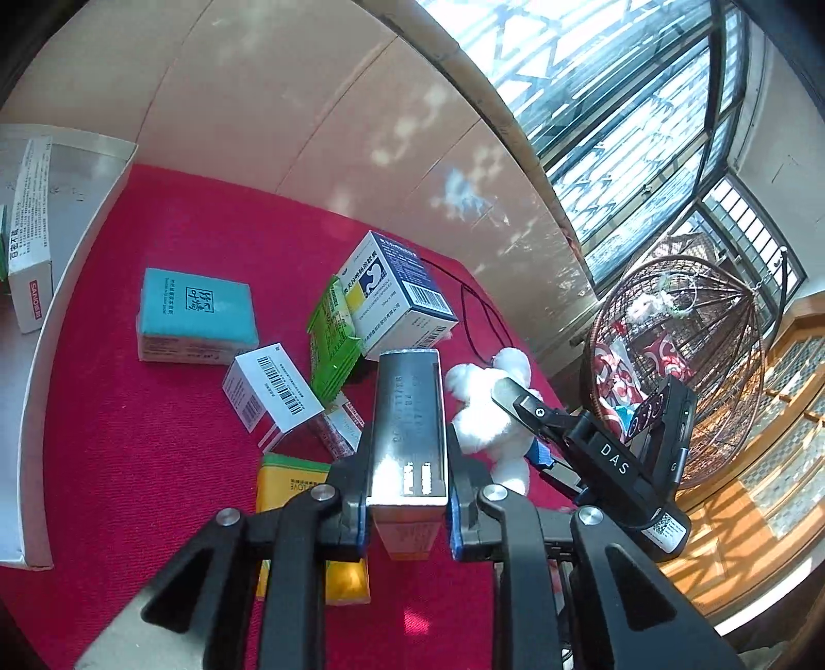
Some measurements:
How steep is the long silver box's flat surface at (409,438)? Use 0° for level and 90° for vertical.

40 degrees

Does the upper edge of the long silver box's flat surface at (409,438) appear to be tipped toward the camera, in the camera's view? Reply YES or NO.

NO

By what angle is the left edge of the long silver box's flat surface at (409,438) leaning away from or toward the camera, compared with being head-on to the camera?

0 degrees

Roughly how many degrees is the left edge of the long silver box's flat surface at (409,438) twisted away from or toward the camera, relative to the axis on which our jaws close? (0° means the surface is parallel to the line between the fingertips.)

1 degree away from the camera

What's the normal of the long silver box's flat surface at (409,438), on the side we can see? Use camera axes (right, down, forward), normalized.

[0.00, -0.73, -0.69]

